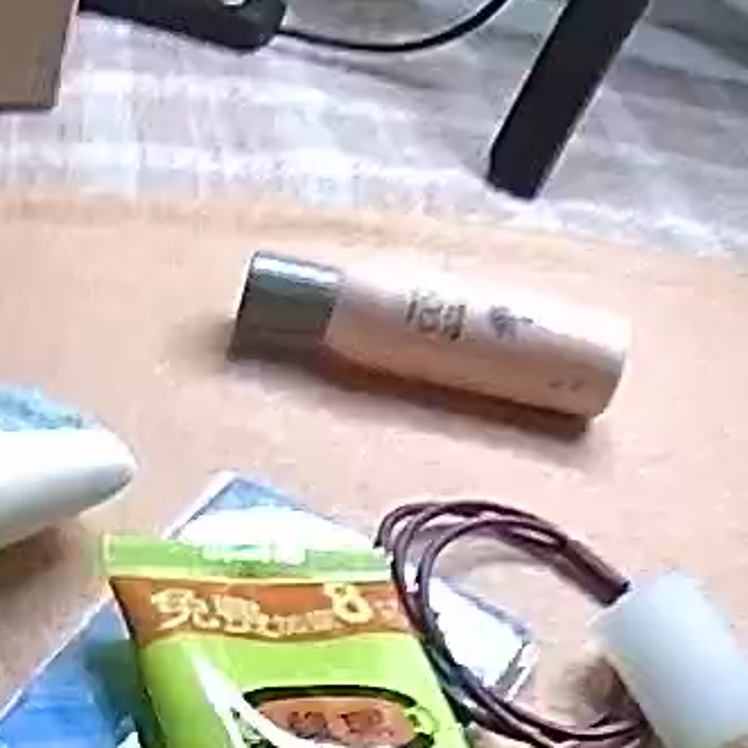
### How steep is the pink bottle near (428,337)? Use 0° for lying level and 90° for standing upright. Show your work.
Ends: right (619,385); left (236,298)
Axis, left to right (right, down, forward): (0.97, 0.24, 0.02)
Up: (0.24, -0.79, -0.57)
Result: 2 deg

